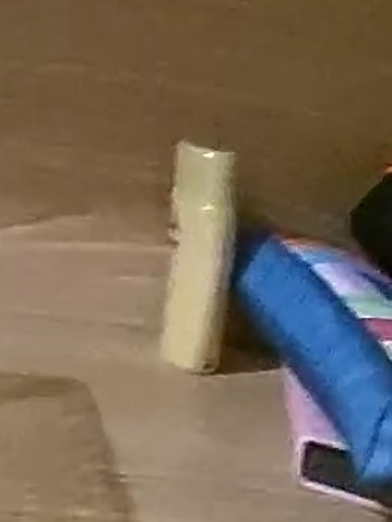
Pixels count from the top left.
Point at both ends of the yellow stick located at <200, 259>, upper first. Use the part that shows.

<206, 145> and <189, 373>

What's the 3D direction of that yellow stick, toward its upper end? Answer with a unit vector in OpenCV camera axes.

x=0.13, y=-0.96, z=-0.24

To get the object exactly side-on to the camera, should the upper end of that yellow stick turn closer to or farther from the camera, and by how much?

turn it 14 degrees farther from the camera

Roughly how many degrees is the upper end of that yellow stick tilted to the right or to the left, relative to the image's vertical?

4 degrees to the right

